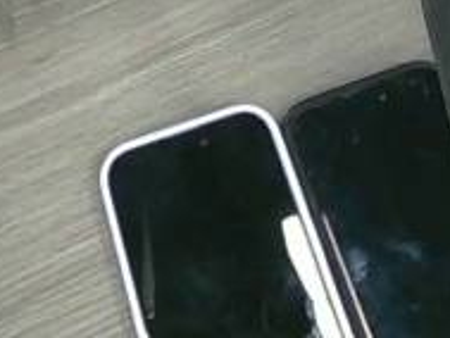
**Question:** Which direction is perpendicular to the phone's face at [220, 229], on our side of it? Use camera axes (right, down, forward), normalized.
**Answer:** (0.02, -0.13, -0.99)

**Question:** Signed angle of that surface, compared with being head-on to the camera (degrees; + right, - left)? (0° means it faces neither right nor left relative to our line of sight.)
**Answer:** 1

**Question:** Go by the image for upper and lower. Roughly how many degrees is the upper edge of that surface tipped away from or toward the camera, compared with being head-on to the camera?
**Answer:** 4° away from the camera

